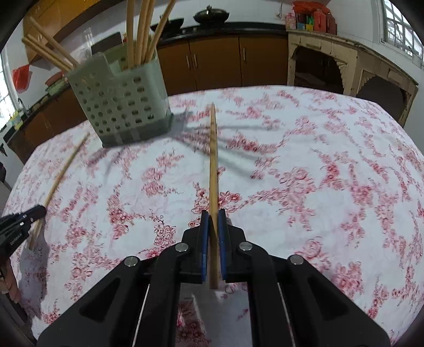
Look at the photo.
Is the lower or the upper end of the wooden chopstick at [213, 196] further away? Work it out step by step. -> Ends: upper [213, 103]; lower [214, 288]
Axis, lower to upper (right, down, forward): (0.00, -0.72, 0.70)
Result: upper
